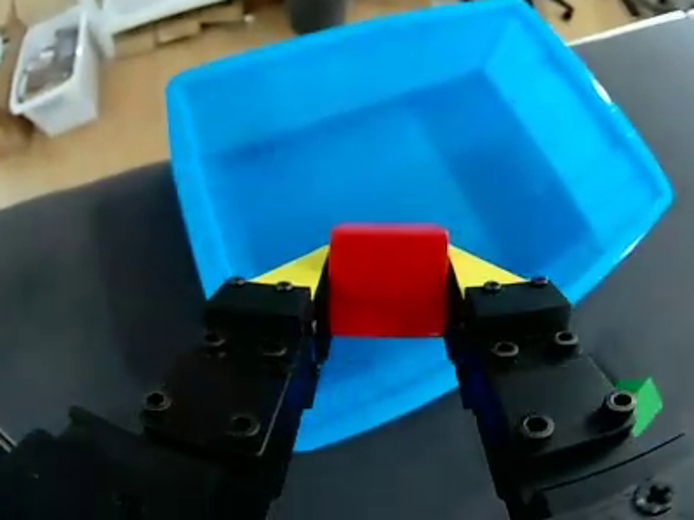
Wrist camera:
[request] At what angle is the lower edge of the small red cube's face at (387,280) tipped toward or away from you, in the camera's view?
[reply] Away by 11°
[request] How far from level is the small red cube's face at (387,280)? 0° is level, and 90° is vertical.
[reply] 23°
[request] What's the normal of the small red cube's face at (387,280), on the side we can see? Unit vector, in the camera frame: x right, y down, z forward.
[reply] [-0.15, 0.13, -0.98]
